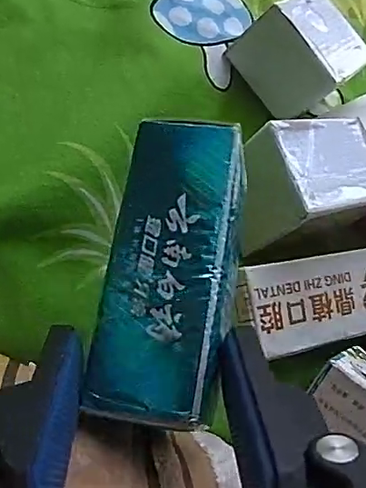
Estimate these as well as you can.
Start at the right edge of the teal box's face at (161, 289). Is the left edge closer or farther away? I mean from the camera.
Farther away.
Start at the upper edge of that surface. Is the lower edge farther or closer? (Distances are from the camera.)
Closer.
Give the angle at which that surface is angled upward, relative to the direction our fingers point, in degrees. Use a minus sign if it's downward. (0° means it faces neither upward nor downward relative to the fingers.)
40
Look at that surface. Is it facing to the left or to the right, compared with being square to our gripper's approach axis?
To the left.
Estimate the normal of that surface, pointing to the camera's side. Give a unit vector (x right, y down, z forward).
x=-0.18, y=-0.33, z=-0.93
